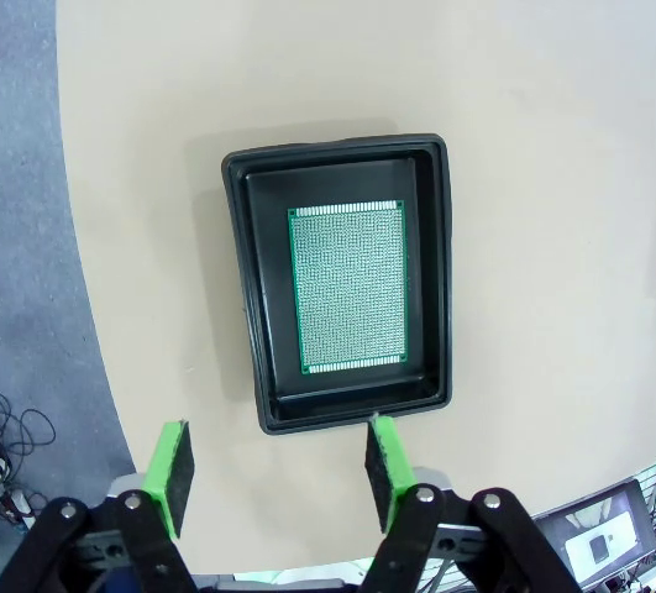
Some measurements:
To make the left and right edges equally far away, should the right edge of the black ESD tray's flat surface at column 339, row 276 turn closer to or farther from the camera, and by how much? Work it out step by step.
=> Normal (right, down, forward): [0.14, 0.29, -0.95]
Result: turn it closer to the camera by 10 deg
